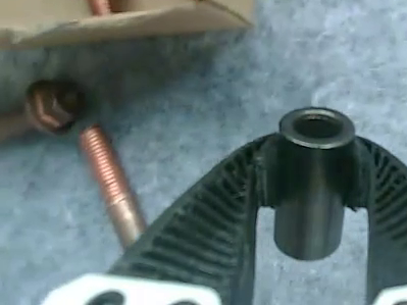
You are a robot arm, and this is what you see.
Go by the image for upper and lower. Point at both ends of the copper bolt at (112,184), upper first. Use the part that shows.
(85,128) and (139,240)

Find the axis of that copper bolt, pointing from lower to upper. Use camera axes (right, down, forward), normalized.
(-0.46, -0.88, 0.10)

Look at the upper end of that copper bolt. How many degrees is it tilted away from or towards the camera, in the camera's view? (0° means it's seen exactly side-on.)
away from the camera by 7 deg

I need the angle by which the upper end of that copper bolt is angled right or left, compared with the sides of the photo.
left by 26 deg

